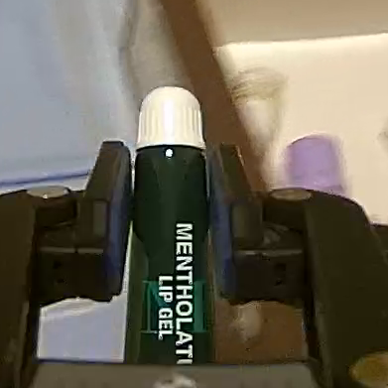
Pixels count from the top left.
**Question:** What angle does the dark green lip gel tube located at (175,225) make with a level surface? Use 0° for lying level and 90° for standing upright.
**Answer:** 6 deg

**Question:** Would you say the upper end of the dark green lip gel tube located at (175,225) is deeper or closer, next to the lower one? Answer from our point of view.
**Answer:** Deeper

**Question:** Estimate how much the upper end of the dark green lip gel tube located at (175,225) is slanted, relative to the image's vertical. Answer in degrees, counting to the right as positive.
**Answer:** -1

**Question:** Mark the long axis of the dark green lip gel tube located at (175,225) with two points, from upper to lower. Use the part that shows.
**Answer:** (173,85) and (177,364)

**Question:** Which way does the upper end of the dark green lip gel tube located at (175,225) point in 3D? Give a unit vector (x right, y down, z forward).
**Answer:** (-0.03, -0.79, 0.61)

